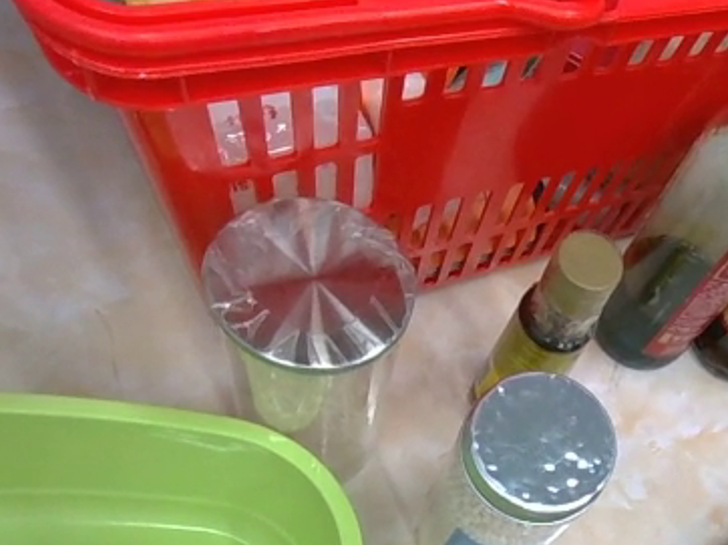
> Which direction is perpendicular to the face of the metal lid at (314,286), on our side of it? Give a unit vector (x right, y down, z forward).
[0.08, -0.48, -0.87]
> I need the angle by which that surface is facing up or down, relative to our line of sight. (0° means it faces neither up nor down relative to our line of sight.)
28 degrees up.
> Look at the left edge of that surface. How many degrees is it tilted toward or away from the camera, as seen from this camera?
2 degrees toward.
